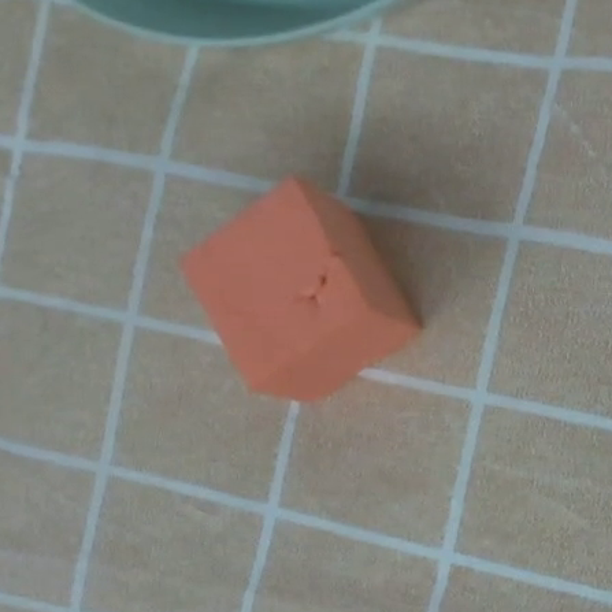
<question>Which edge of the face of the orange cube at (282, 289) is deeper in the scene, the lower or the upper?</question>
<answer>The upper edge</answer>
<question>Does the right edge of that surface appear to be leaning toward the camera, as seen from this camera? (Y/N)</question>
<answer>Y</answer>
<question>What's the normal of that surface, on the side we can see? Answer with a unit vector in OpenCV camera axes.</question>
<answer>x=-0.41, y=-0.12, z=-0.91</answer>
